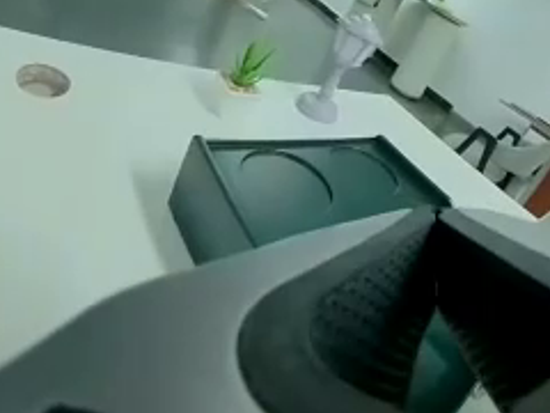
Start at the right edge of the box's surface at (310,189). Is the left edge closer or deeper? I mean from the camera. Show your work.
Normal (right, down, forward): x=0.35, y=-0.67, z=-0.66
Result: Closer
